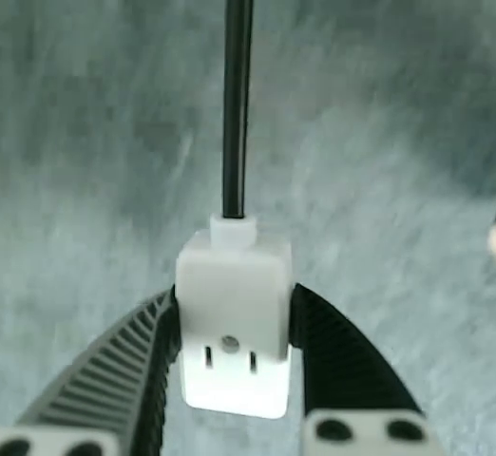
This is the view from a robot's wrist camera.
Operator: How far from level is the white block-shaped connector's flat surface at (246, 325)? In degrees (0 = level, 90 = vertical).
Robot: 13°
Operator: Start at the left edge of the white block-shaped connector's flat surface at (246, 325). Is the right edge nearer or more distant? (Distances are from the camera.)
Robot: Nearer
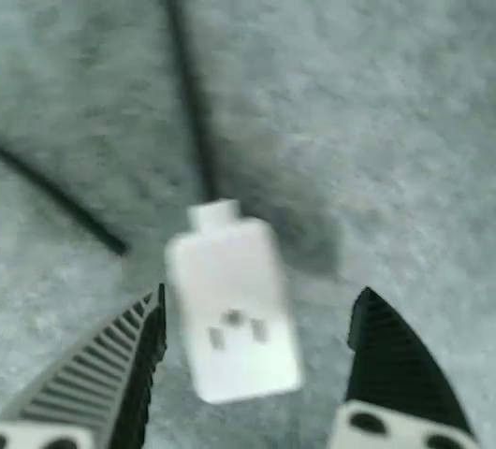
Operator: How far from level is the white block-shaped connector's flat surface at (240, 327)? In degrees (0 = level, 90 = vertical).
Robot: 4°
